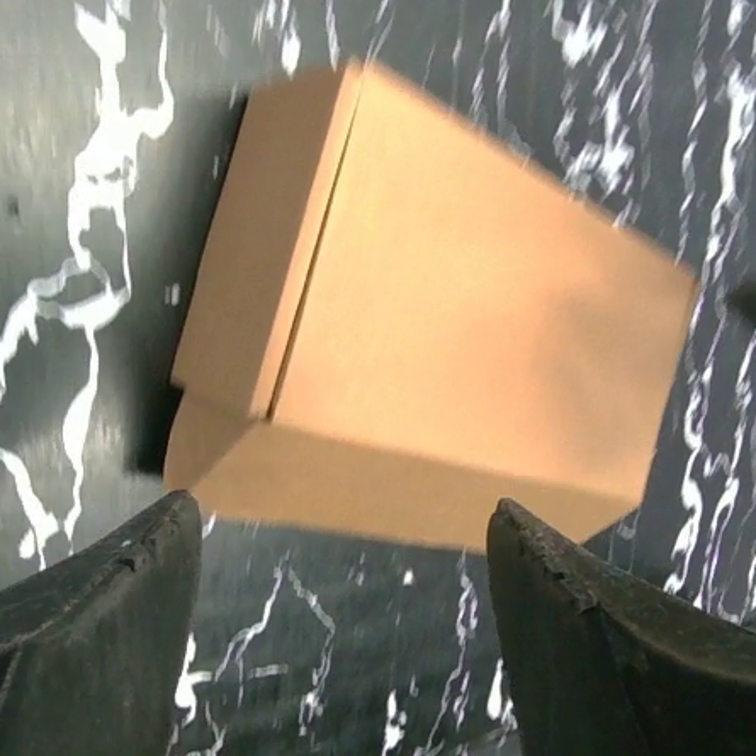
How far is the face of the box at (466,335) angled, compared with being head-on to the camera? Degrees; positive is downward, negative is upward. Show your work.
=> Normal (right, down, forward): (0.61, 0.13, -0.78)
Result: 7
